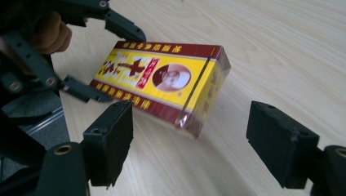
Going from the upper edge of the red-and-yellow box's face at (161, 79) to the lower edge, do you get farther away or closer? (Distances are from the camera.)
Closer

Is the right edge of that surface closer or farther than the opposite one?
Closer

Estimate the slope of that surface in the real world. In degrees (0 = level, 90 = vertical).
13 degrees

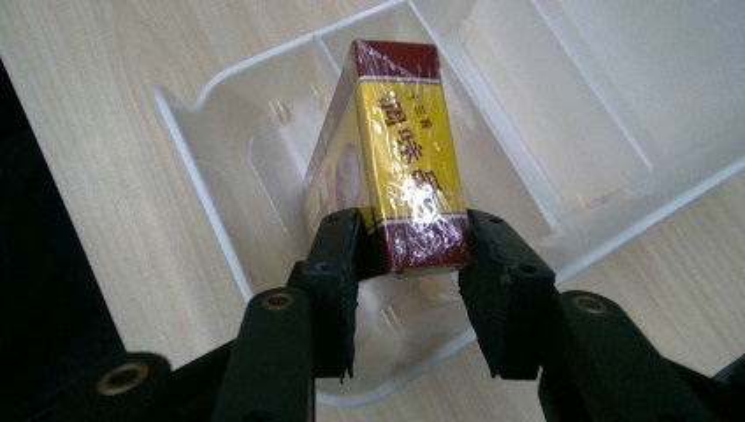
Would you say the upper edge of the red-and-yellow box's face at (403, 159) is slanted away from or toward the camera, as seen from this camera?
Away

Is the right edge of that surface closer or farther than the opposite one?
Farther

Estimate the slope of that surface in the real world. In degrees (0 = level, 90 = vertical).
5 degrees

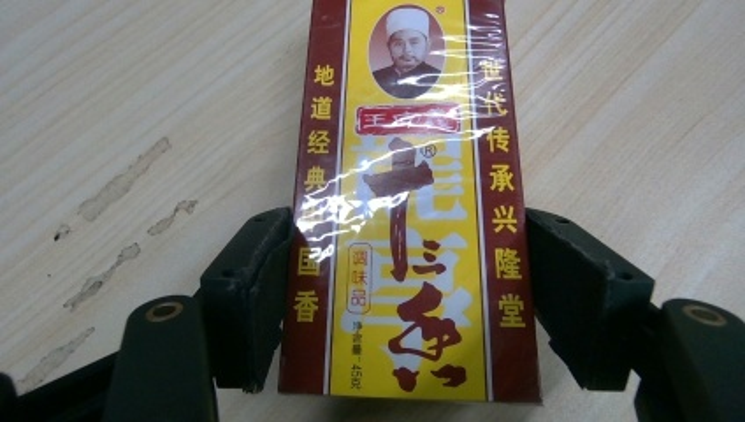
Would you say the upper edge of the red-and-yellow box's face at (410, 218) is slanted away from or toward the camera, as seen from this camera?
Away

